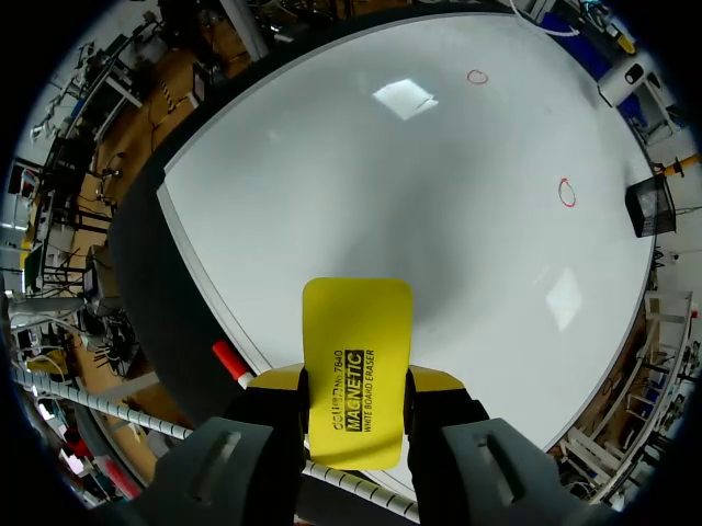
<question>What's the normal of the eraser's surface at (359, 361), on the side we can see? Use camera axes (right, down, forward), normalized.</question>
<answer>x=0.00, y=-0.17, z=-0.99</answer>
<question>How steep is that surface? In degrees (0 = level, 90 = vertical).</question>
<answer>7 deg.</answer>
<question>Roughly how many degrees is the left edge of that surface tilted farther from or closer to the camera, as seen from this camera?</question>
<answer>2 deg closer to the camera.</answer>
